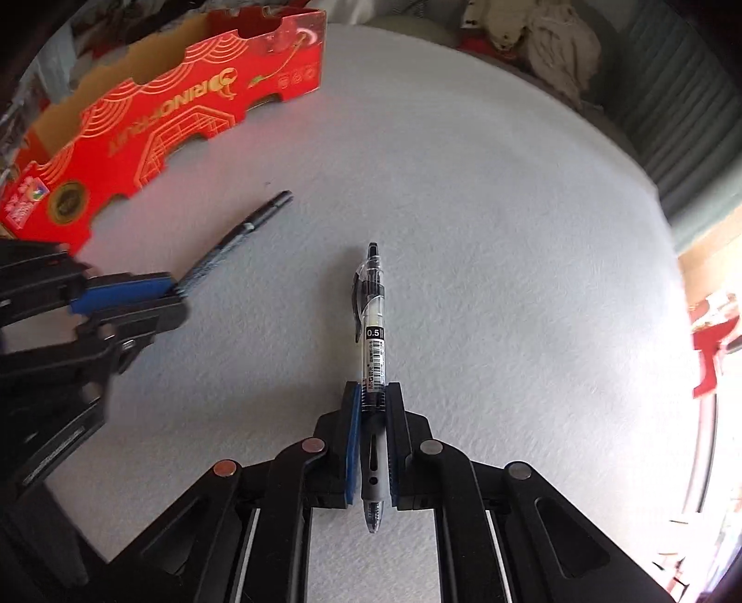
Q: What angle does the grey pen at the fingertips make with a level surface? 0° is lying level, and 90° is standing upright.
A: 8°
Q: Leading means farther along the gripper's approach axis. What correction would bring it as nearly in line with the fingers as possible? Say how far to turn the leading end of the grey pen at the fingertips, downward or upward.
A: turn it 48° down
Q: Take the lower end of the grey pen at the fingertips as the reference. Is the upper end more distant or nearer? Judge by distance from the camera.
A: more distant
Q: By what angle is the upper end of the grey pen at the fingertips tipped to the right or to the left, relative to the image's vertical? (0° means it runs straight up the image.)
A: 2° left
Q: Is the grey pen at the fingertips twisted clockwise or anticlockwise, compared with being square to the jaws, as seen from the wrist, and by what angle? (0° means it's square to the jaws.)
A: 2° anticlockwise
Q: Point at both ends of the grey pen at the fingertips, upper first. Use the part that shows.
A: (367, 242) and (376, 533)
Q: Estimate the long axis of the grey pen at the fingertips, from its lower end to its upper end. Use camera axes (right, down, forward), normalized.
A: [-0.03, -0.86, 0.51]
